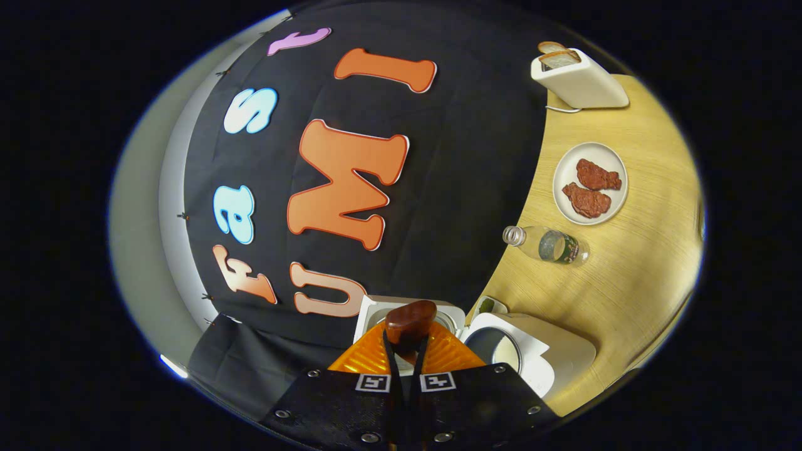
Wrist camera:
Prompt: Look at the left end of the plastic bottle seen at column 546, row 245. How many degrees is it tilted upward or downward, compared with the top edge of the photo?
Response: 18 deg up.

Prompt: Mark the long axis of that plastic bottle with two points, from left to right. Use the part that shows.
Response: column 503, row 232 and column 587, row 259

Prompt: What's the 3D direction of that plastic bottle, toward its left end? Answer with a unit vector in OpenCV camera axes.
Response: x=-0.96, y=-0.27, z=0.01

